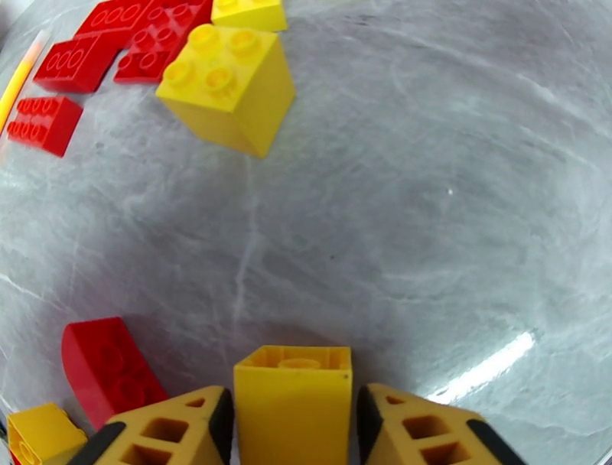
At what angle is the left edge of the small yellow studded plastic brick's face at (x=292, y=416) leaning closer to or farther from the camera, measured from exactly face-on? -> 11 degrees farther
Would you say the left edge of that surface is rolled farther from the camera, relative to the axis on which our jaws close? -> yes
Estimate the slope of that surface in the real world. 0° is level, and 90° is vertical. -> 2 degrees
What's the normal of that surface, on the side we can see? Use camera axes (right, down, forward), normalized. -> x=-0.13, y=-0.12, z=-0.99
